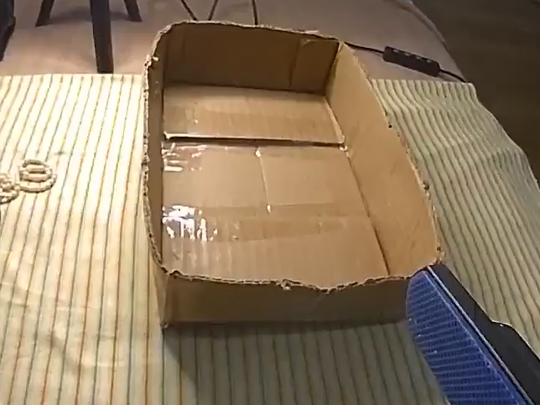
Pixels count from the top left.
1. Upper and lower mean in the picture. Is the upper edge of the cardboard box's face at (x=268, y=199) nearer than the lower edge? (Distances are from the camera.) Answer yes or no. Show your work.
Normal (right, down, forward): x=0.19, y=-0.67, z=-0.72
Result: no
